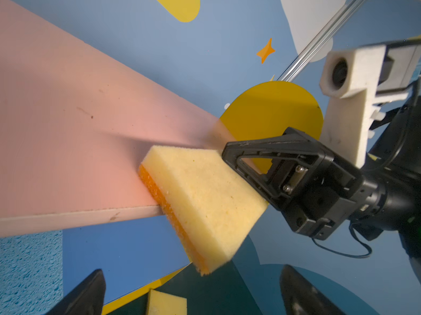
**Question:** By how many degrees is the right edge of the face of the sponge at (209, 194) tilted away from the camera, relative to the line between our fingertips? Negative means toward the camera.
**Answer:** 36

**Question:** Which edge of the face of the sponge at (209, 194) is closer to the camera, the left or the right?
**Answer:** Left

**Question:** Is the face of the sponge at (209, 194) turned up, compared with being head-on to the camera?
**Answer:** Yep

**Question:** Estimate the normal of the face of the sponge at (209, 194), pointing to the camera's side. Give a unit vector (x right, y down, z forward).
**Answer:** (0.64, -0.66, -0.39)

